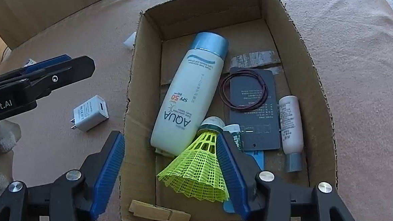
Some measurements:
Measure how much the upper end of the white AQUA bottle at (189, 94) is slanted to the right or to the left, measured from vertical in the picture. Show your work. Ends: upper (214, 33); lower (163, 155)
Result: Right by 22°
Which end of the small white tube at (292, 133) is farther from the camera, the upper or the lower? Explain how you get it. Ends: lower (294, 171); upper (286, 96)
Axis, upper to lower (right, down, forward): [-0.01, 0.94, -0.35]
Result: Upper
